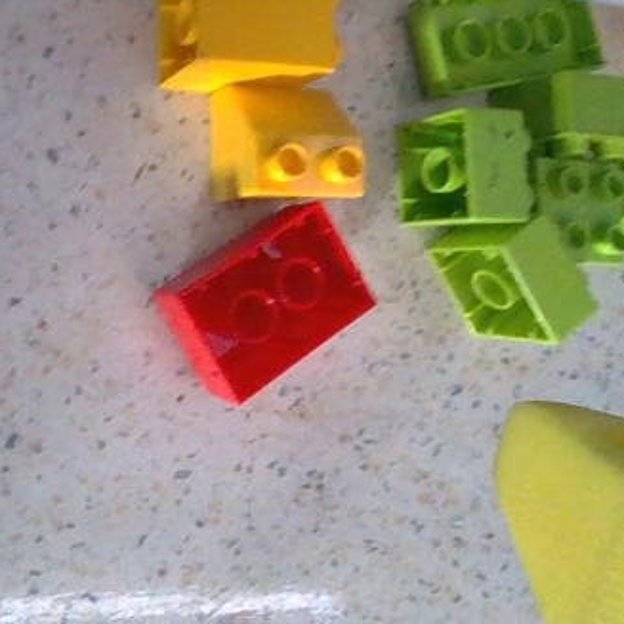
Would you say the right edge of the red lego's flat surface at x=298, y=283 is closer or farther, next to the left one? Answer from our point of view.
farther
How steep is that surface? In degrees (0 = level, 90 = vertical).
2°
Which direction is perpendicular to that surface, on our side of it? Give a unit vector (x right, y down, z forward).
x=0.48, y=0.08, z=-0.87
